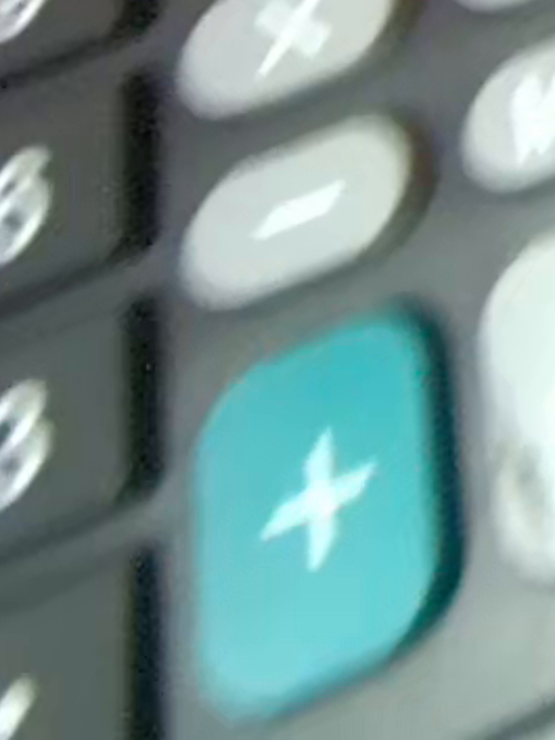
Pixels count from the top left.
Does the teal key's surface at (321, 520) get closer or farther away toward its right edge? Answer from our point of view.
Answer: closer
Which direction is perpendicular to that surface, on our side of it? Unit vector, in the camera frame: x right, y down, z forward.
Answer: x=-0.61, y=0.02, z=-0.80
